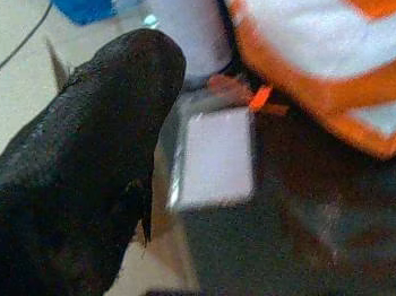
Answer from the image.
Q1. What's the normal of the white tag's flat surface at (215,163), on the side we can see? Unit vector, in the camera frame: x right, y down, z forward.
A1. x=-0.26, y=-0.57, z=-0.78

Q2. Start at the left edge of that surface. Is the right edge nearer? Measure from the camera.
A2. yes

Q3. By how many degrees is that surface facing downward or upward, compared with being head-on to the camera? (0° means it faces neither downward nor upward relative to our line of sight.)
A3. 34° upward

